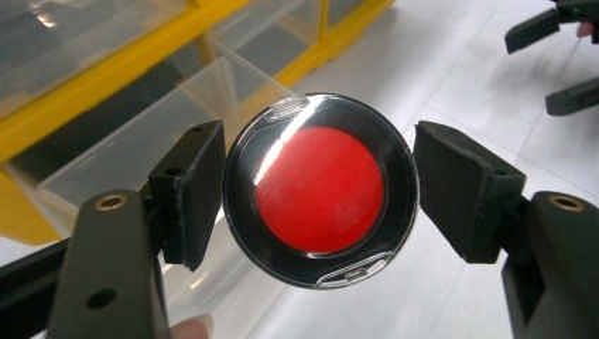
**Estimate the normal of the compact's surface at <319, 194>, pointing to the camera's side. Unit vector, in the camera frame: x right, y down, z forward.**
(0.02, -0.20, -0.98)

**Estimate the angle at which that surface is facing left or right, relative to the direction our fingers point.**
1 degree right

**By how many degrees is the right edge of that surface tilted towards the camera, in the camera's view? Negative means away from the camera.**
-5

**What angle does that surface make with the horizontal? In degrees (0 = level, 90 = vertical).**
18 degrees

